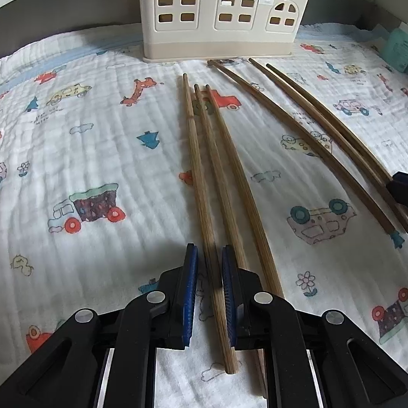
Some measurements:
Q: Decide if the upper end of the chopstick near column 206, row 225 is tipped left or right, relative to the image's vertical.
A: Left.
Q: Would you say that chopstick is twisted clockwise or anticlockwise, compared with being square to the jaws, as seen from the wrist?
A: Anticlockwise.
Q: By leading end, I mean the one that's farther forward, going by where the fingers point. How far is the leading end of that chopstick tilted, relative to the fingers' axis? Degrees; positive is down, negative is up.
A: -46
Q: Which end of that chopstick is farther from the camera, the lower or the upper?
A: The upper end.
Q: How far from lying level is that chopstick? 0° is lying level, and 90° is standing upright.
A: 0 degrees.
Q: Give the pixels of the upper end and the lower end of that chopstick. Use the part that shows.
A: column 184, row 73 and column 230, row 374
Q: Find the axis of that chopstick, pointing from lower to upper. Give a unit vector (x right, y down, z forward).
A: (-0.14, -0.89, 0.43)
